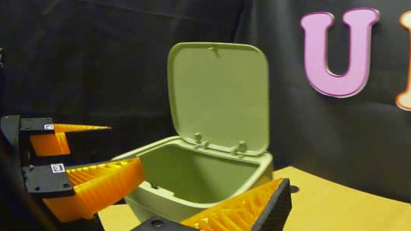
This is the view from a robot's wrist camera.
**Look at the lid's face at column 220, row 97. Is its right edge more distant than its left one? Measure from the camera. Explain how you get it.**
Normal (right, down, forward): x=-0.54, y=0.25, z=-0.80
Result: no

